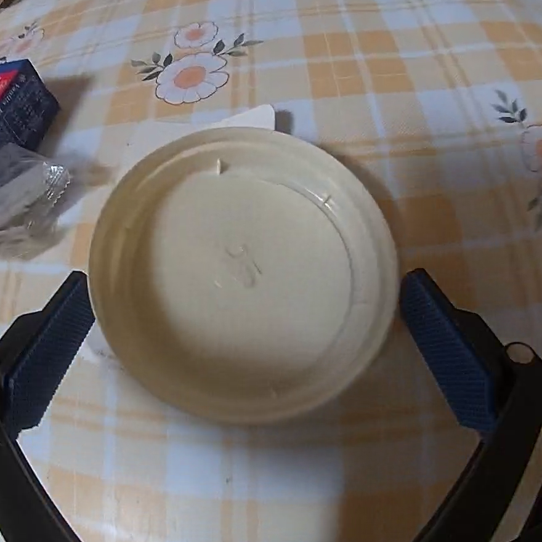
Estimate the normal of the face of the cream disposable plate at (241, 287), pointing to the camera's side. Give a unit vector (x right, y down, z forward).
(-0.05, -0.22, -0.97)
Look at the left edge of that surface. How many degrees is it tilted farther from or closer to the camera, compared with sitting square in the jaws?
farther from the camera by 6 deg
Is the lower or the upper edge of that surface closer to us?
the lower edge
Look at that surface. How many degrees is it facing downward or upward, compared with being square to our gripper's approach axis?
upward by 43 deg
